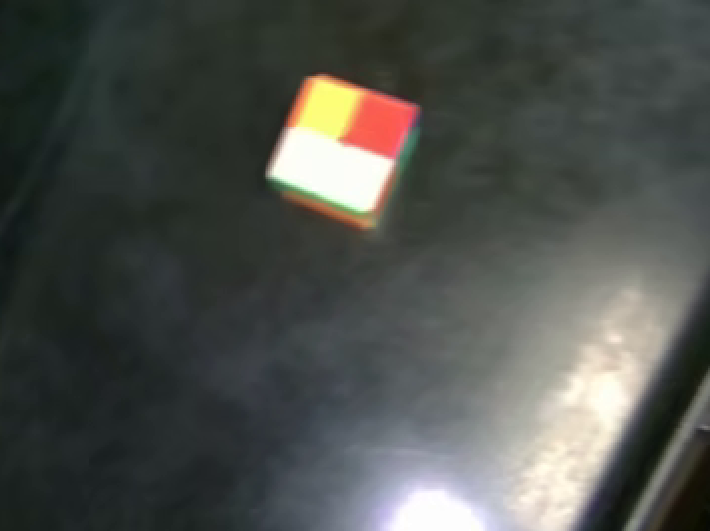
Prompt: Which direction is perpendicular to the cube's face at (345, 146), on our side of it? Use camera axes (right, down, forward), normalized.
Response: [-0.04, -0.10, -0.99]

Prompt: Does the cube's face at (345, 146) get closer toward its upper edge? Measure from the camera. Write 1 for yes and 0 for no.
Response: 0

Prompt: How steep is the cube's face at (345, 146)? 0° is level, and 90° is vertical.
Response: 0°.

